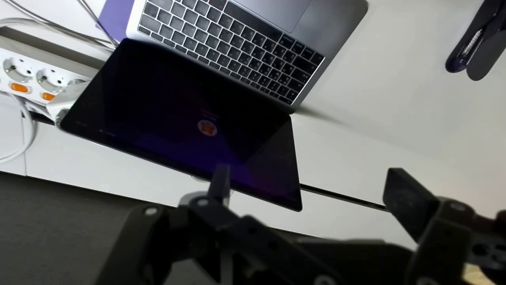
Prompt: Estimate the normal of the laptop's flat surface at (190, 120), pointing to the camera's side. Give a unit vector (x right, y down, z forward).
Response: [0.49, -0.63, -0.61]

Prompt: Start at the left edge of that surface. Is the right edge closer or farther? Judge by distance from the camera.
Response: farther

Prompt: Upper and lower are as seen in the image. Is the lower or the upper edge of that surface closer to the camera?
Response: the lower edge

